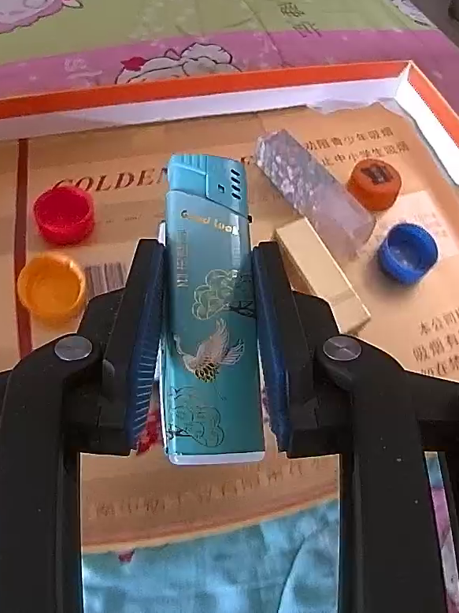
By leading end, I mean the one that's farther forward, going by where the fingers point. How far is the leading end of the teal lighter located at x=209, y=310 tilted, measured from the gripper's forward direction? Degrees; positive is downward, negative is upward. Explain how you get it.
Ends: upper x=208, y=153; lower x=211, y=463
Axis, lower to upper (right, down, forward): [-0.02, -0.97, 0.26]
Fingers: [-0.04, -0.59, 0.80]
Result: -39
